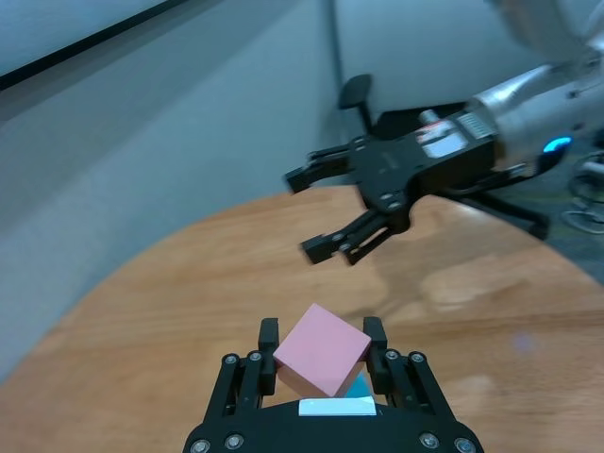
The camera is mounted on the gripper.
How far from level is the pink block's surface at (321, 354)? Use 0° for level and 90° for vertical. 17 deg
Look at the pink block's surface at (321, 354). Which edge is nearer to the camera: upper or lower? The lower edge
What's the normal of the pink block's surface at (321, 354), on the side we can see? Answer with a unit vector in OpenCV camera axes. (-0.03, -0.65, -0.76)
